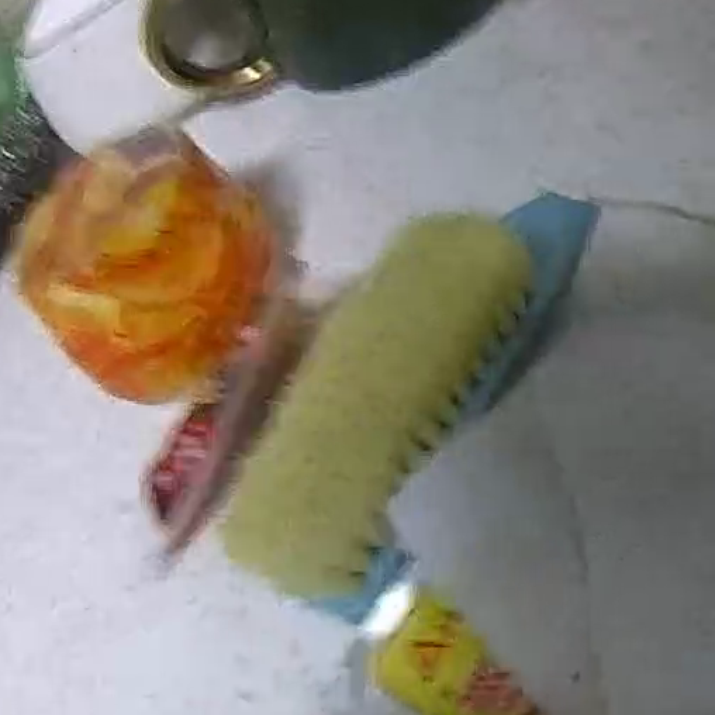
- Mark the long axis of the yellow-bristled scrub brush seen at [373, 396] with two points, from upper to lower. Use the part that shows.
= [495, 219] and [268, 583]
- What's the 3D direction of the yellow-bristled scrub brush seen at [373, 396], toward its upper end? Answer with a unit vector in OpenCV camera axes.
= (0.54, -0.82, 0.19)
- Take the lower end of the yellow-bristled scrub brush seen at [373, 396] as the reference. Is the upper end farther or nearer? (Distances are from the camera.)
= farther
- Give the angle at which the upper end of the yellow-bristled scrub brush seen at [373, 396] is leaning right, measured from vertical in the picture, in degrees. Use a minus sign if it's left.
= 32
